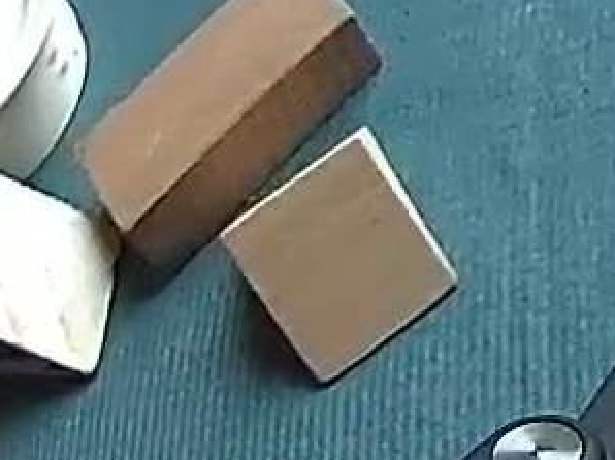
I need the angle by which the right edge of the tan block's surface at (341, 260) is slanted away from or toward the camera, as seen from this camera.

toward by 5°

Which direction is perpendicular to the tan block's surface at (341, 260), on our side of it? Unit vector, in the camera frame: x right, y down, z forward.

[-0.12, 0.10, -0.99]

